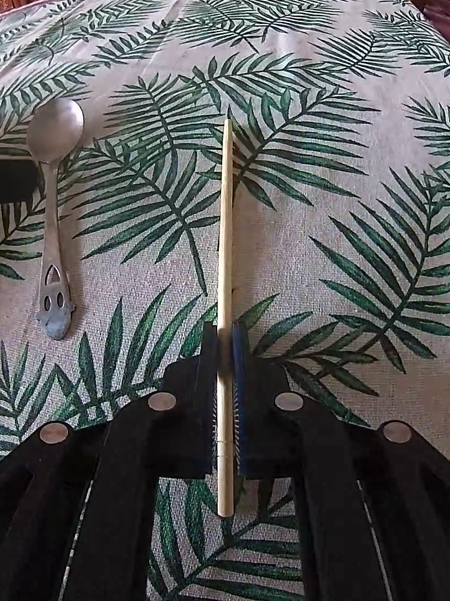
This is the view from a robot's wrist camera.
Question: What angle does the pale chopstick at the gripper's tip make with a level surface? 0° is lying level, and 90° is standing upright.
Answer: 2°

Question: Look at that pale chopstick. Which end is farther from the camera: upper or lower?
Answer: the upper end

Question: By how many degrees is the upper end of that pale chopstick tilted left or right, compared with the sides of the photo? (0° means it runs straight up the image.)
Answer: 0°

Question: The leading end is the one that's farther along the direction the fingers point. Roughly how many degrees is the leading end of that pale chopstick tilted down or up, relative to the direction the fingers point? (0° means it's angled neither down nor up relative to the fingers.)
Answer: 45° up

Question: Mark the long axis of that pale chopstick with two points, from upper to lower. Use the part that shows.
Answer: [225, 118] and [224, 517]

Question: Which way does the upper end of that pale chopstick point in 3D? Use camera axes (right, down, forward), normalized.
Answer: (0.00, -0.93, 0.37)

